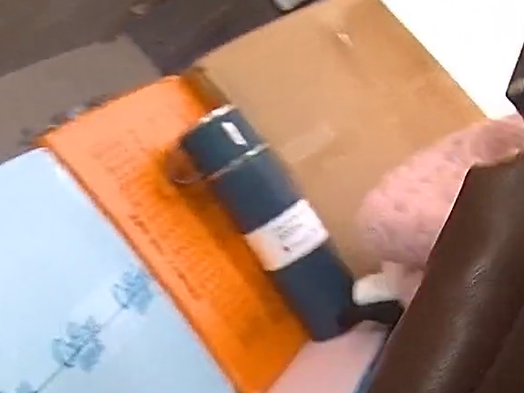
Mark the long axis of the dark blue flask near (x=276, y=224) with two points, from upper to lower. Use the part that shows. (x=201, y=119) and (x=345, y=332)
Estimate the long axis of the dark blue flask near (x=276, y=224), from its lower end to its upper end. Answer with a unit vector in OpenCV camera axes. [-0.55, -0.84, -0.04]
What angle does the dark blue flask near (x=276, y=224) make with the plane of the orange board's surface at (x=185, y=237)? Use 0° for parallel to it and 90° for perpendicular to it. 1 degree
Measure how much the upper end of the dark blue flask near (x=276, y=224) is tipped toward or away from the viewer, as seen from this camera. 5 degrees toward
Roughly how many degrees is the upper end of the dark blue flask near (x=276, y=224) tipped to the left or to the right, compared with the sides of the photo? 34 degrees left
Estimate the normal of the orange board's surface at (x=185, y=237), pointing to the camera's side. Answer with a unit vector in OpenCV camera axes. [0.67, -0.44, -0.59]
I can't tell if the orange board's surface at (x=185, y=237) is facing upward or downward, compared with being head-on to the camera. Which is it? up
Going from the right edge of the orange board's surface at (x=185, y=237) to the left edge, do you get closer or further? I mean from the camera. closer
